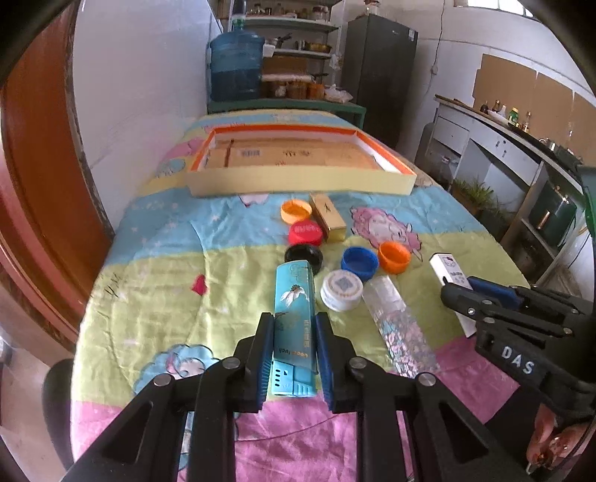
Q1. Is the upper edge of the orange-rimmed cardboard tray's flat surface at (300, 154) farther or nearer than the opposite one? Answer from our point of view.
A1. farther

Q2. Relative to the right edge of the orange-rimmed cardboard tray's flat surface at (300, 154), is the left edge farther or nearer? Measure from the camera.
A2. nearer

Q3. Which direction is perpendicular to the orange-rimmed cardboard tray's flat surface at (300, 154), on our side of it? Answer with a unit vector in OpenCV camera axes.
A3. [0.07, -0.77, -0.63]

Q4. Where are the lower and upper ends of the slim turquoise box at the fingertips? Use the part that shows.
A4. (292, 396) and (295, 260)

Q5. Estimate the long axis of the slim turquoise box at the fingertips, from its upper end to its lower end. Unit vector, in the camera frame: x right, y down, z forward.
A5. [0.00, 0.67, -0.75]

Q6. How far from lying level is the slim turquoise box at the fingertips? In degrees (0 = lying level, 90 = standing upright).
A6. 0 deg

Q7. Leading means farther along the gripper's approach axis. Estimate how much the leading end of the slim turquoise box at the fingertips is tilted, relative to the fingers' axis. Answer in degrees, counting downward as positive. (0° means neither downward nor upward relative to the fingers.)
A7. -31

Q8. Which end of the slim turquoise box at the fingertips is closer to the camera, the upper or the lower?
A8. the lower end

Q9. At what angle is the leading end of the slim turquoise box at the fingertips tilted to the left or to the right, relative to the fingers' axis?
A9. to the right by 1 deg

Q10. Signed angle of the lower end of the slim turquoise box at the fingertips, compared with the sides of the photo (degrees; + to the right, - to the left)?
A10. -1

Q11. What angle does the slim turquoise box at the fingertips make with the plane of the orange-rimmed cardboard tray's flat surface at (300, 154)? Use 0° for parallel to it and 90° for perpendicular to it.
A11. 2 deg

